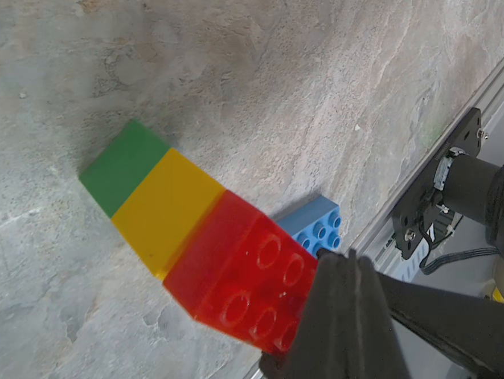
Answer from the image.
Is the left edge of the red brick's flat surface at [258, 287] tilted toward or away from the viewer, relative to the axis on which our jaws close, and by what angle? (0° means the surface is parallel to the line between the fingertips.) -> toward by 39°
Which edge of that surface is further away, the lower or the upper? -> lower
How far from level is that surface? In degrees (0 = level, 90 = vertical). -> 17°
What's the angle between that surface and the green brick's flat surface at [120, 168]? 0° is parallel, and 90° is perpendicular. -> 70°
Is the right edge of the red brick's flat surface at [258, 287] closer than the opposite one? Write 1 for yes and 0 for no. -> 0
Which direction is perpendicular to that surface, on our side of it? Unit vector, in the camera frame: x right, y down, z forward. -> (0.43, 0.23, -0.87)
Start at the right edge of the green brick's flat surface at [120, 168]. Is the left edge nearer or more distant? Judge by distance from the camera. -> more distant
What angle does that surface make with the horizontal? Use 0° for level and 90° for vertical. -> 88°
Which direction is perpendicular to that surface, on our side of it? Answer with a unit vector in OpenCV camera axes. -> (-0.52, -0.41, -0.75)
